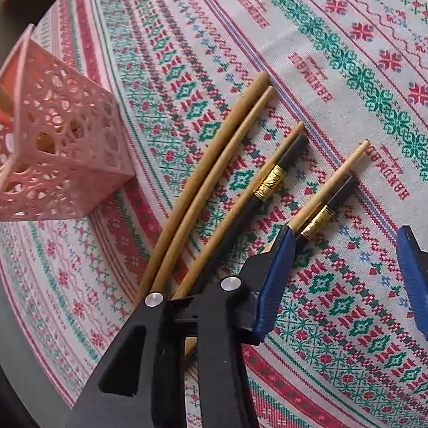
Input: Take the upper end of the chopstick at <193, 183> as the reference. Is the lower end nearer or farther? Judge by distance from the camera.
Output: farther
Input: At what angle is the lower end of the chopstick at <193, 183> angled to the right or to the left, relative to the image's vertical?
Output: left by 29°
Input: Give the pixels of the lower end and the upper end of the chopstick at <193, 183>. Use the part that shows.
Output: <139, 302> and <267, 73>
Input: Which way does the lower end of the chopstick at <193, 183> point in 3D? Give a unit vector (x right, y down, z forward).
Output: x=-0.50, y=0.84, z=0.22
